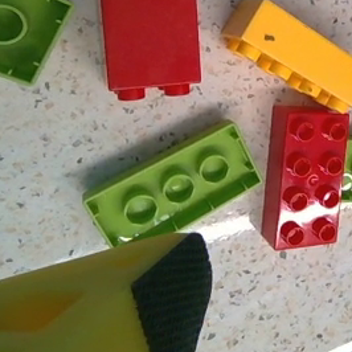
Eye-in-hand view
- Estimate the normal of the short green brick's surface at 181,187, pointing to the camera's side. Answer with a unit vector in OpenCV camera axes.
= (0.20, 0.30, -0.93)
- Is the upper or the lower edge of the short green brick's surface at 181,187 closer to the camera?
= The upper edge.
